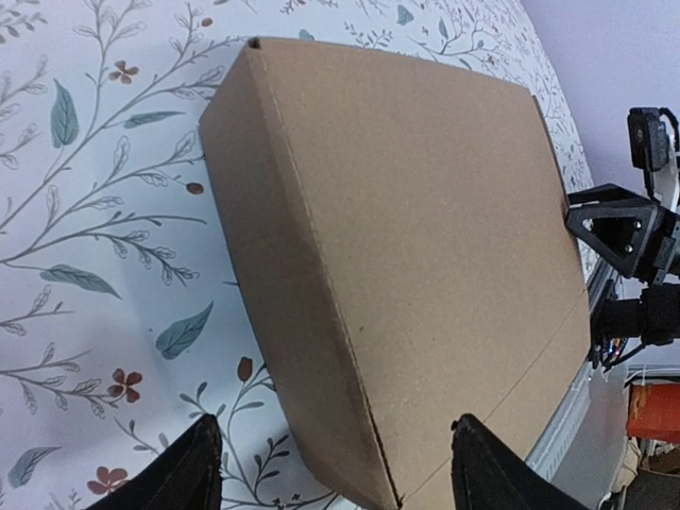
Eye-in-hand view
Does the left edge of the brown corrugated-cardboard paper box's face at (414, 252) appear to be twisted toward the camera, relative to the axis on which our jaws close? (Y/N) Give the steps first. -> Normal (right, down, forward): x=0.58, y=-0.14, z=-0.80
Line between the fingertips: x=1.00, y=0.00, z=0.01
Result: Y
